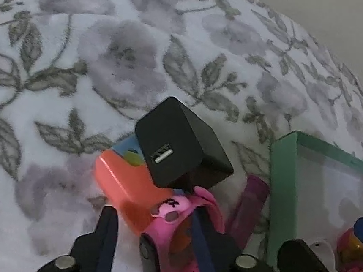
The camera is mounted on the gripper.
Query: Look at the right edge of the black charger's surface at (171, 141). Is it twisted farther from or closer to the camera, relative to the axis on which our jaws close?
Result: Closer to the camera.
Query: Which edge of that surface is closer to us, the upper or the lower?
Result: The lower edge.
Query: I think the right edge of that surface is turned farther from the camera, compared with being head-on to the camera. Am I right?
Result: No.
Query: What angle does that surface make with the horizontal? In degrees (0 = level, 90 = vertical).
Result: 49 degrees.
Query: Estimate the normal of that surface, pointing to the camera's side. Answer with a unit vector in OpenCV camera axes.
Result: x=-0.42, y=-0.25, z=-0.87
